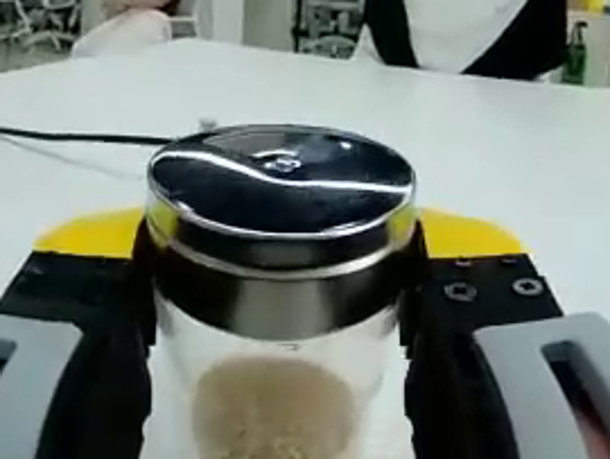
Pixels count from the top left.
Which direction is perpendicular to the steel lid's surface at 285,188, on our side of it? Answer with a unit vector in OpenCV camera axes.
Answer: [0.06, -0.77, -0.64]
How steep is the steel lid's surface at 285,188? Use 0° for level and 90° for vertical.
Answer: 7 degrees
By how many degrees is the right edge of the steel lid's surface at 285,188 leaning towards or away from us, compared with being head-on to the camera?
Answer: 4 degrees away from us
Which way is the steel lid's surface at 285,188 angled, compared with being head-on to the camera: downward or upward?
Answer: Upward
